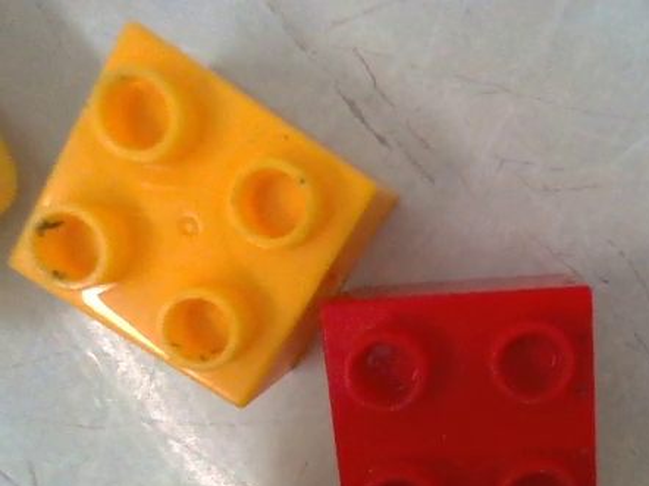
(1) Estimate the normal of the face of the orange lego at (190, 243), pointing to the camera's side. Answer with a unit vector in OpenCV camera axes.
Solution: [-0.25, 0.00, -0.97]
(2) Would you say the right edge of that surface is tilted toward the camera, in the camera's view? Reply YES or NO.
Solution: YES
